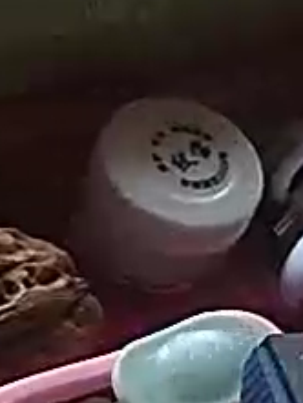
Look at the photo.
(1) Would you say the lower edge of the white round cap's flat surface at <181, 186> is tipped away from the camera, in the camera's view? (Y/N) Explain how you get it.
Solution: Normal (right, down, forward): x=0.27, y=-0.60, z=-0.75
Result: N
